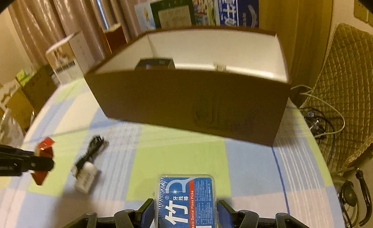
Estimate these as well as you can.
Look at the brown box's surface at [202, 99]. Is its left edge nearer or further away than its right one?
Further away.
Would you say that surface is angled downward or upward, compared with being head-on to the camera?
Down.
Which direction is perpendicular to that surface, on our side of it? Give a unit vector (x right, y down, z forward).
[-0.35, 0.66, -0.66]
